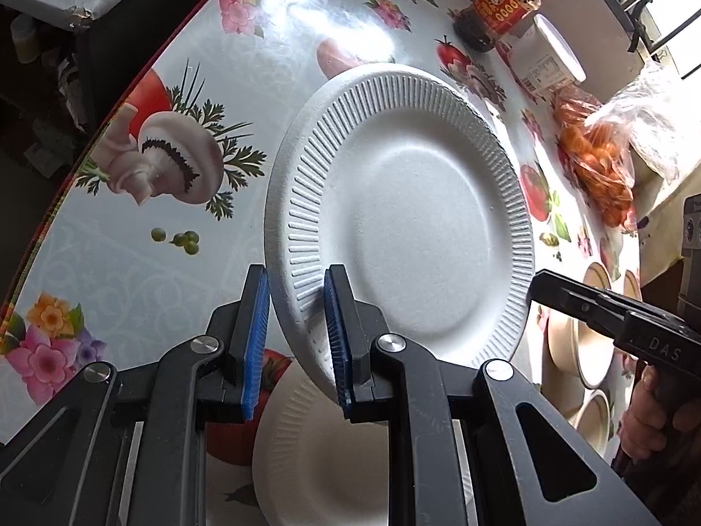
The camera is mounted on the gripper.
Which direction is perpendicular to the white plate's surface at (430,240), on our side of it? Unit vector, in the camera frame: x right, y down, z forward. x=0.55, y=-0.06, z=-0.83
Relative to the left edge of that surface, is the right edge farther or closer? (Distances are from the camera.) Farther.
